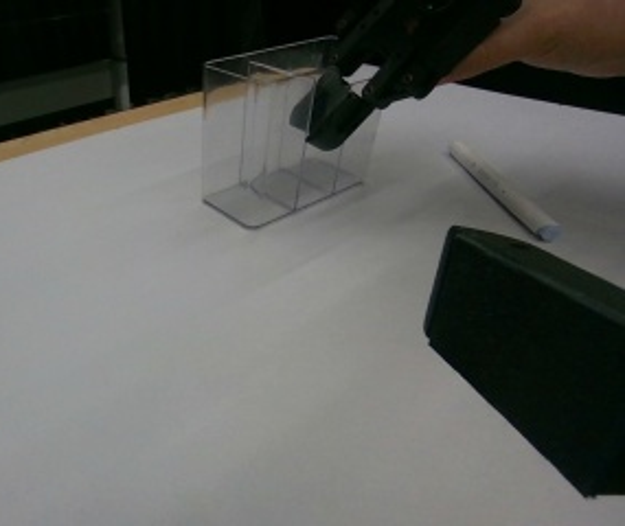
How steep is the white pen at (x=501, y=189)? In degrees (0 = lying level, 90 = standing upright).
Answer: 1 degree
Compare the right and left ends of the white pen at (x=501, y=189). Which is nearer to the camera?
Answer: right
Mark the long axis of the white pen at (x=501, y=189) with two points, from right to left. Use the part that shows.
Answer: (x=556, y=237) and (x=451, y=144)
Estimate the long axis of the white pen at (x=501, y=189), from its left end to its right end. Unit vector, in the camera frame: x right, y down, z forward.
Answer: x=0.18, y=0.58, z=-0.79
